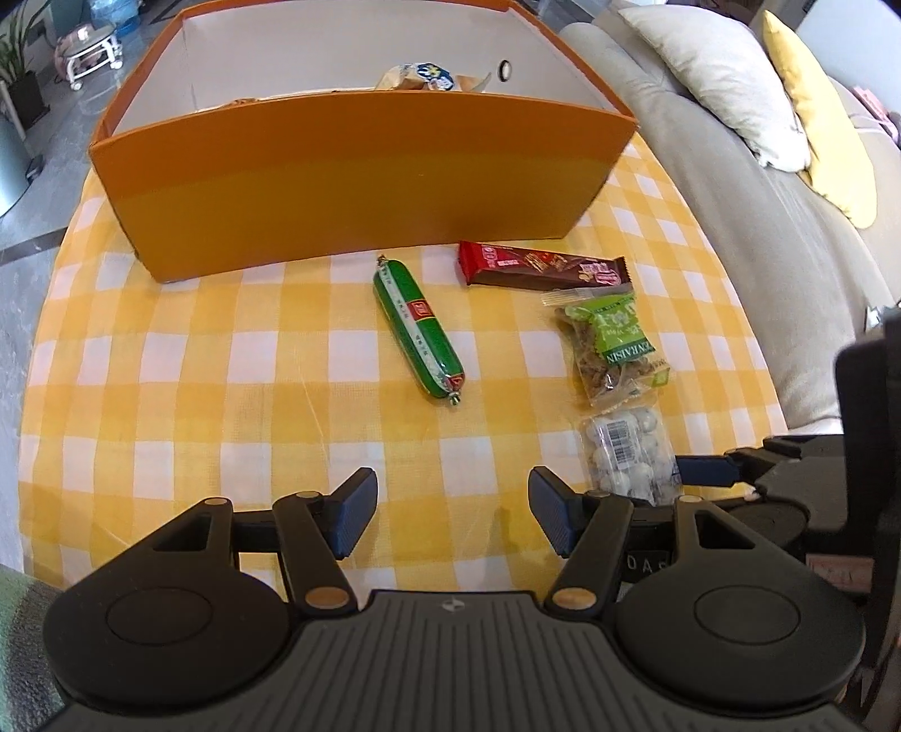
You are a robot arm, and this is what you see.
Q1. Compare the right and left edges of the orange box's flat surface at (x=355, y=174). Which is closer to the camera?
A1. Left

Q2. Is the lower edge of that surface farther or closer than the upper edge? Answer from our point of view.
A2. Farther

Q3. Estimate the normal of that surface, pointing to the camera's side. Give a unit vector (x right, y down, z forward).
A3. x=0.26, y=0.90, z=-0.36

